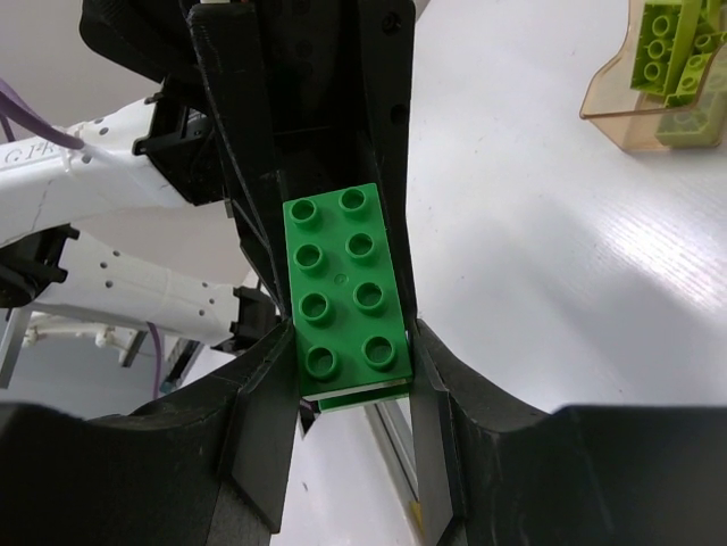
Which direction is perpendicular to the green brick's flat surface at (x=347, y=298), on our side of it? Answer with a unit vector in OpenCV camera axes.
(-0.11, -0.43, -0.90)

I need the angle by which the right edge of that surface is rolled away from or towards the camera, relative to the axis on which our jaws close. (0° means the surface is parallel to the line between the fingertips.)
towards by 5 degrees

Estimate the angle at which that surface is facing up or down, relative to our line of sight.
up by 22 degrees

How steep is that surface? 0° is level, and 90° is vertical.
44 degrees

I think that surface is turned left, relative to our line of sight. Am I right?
yes

